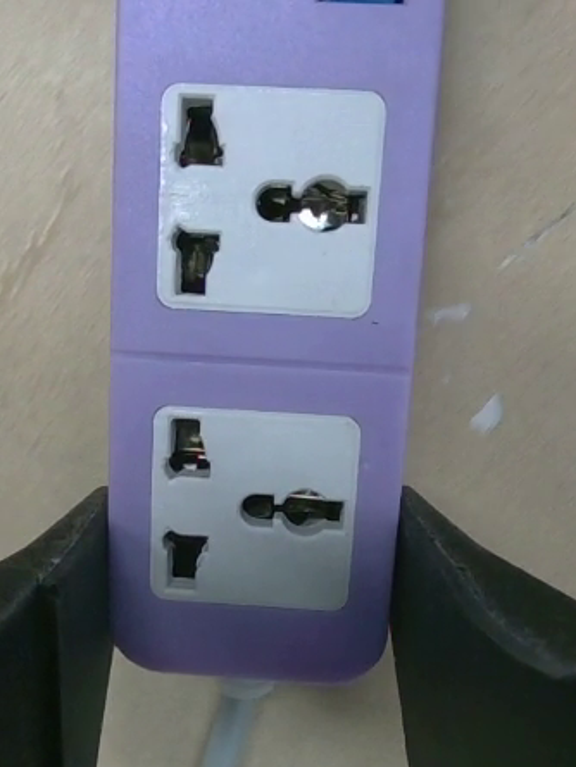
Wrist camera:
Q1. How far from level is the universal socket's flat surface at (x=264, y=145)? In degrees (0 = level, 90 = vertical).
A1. 1°

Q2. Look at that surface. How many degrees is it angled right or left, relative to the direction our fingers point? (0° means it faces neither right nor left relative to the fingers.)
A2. 4° left

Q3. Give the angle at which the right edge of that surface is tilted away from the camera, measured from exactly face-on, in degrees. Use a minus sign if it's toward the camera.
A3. -3

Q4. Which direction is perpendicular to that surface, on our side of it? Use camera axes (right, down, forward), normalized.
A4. (-0.02, 0.15, -0.99)

